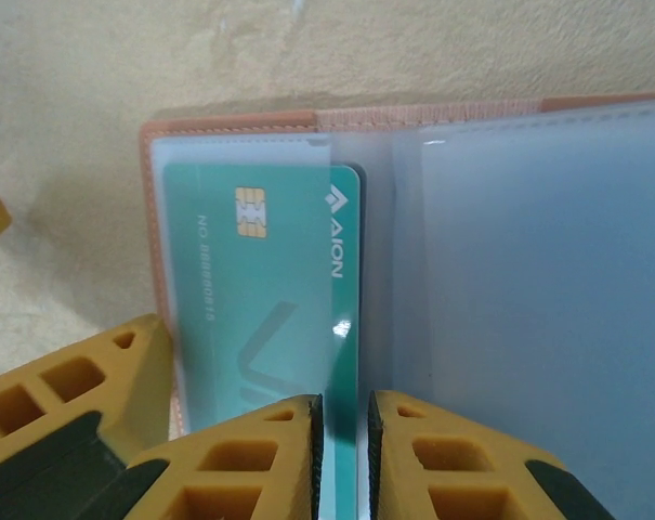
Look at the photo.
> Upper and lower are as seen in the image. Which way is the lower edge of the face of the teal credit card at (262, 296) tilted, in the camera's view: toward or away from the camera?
Away.
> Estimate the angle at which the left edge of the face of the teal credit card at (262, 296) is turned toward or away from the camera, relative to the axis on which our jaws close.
Away by 27°.
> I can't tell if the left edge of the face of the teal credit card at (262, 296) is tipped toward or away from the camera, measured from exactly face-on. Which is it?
Away.
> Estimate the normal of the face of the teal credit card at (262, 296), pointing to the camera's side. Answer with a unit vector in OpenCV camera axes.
x=-0.50, y=0.24, z=-0.83
